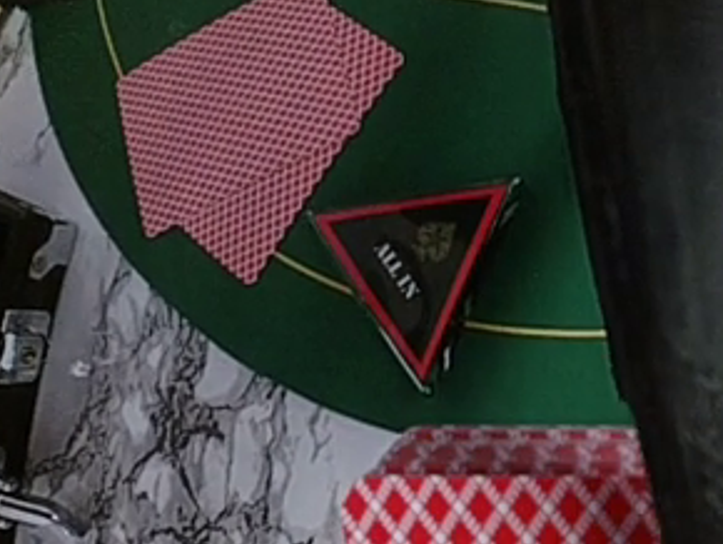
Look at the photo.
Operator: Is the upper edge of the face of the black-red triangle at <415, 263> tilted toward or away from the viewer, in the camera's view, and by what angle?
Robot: Away from the viewer by 6 degrees.
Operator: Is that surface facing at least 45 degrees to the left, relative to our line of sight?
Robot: Nope.
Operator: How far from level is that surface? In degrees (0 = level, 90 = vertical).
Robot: 1 degree.
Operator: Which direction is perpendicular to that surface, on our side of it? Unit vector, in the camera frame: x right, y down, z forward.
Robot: x=-0.40, y=-0.08, z=-0.91
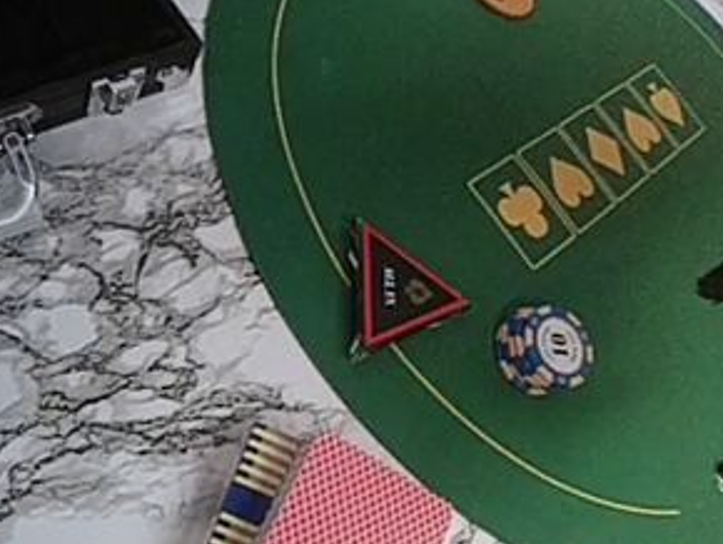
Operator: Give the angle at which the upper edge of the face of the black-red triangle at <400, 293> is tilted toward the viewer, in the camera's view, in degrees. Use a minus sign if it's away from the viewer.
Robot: -27
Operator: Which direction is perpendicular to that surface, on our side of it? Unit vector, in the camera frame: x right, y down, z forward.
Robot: x=0.40, y=-0.42, z=-0.81
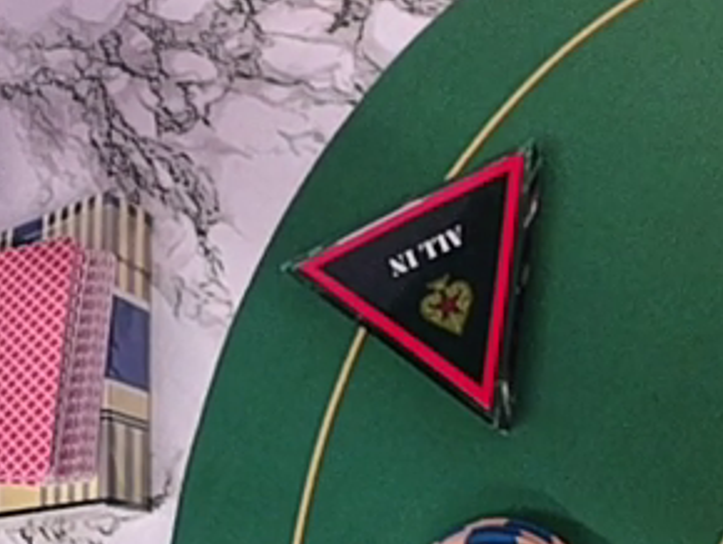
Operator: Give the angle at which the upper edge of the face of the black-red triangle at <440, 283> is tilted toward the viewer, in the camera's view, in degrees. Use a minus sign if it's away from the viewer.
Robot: -20
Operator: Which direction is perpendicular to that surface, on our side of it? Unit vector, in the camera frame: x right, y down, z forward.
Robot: x=-0.38, y=-0.33, z=-0.86
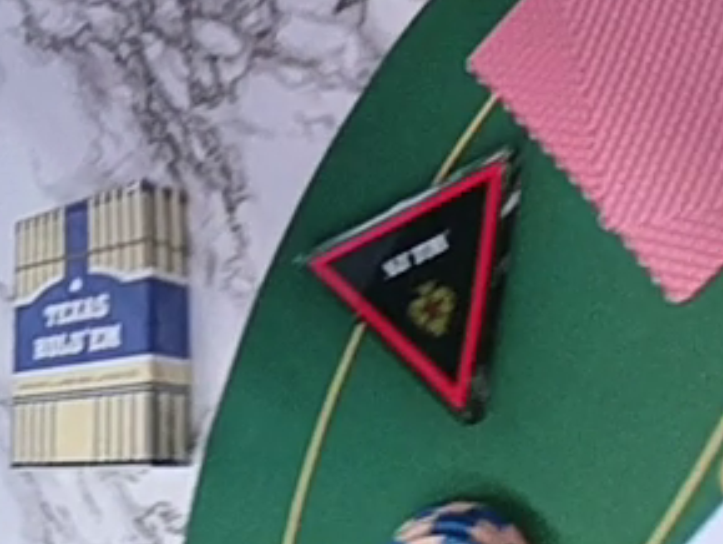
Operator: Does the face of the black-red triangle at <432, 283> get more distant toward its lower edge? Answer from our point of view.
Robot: Nope.
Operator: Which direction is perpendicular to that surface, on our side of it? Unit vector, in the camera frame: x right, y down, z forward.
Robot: x=-0.45, y=-0.16, z=-0.88
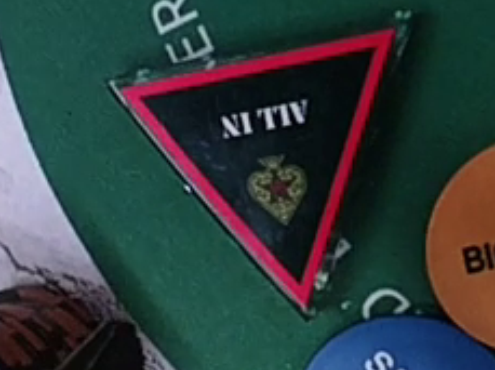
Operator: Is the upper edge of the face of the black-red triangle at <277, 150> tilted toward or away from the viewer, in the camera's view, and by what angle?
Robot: Toward the viewer by 6 degrees.
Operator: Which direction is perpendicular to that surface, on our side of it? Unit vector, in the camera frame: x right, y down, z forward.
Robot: x=-0.28, y=0.14, z=-0.95
